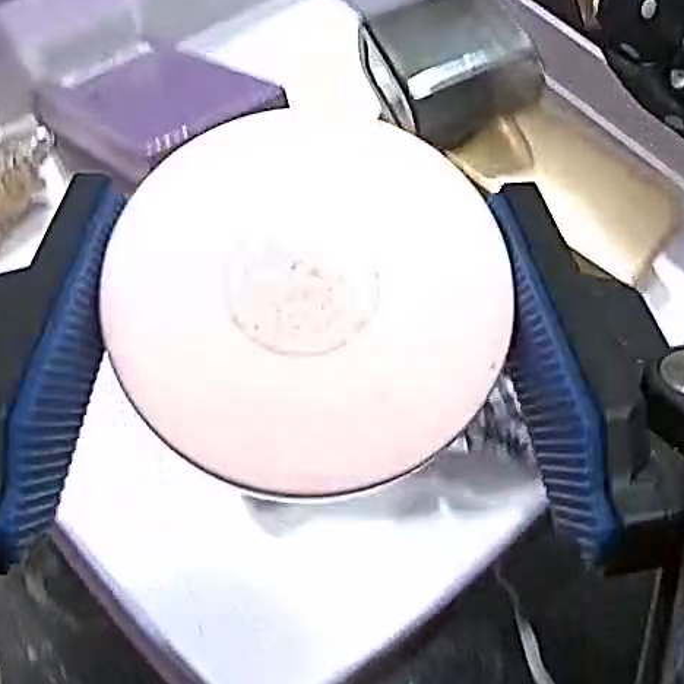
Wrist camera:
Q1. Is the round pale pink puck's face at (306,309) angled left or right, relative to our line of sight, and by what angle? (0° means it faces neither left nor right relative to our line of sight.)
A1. 0 degrees

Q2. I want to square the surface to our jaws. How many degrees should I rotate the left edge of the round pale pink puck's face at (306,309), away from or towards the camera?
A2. turn it towards the camera by 2 degrees

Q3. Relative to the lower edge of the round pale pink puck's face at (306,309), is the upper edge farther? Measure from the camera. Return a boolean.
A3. true

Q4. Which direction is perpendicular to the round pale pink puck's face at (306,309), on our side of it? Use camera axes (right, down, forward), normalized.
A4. [0.03, -0.25, -0.97]

